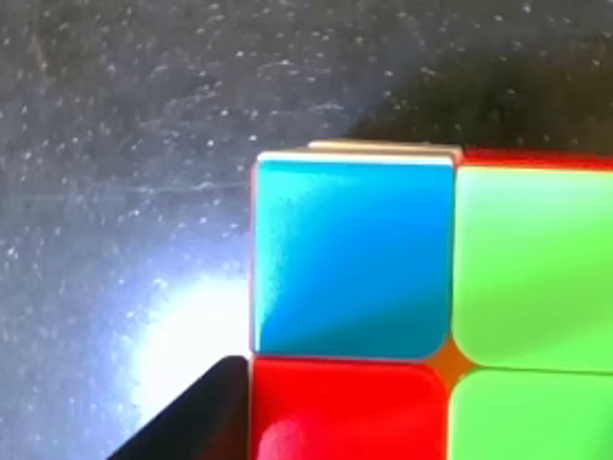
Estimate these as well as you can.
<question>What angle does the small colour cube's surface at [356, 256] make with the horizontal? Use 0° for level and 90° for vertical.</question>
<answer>3°</answer>
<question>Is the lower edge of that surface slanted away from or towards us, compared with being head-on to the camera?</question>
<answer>Away from us</answer>
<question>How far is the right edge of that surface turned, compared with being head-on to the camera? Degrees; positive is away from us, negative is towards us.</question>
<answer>-9</answer>
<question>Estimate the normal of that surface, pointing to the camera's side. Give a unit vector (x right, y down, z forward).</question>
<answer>[-0.22, 0.12, -0.97]</answer>
